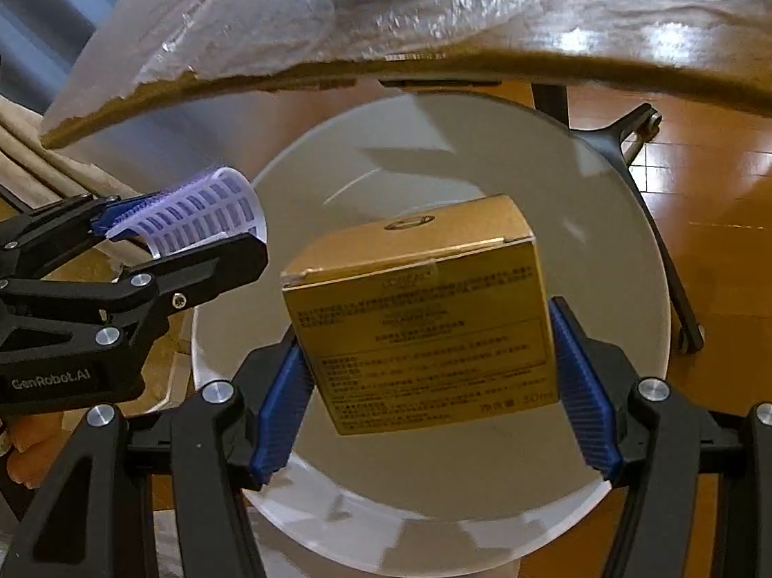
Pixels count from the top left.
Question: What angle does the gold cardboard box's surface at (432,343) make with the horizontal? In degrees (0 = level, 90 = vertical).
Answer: 41°

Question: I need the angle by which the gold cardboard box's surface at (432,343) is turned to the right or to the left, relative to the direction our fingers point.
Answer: 1° left

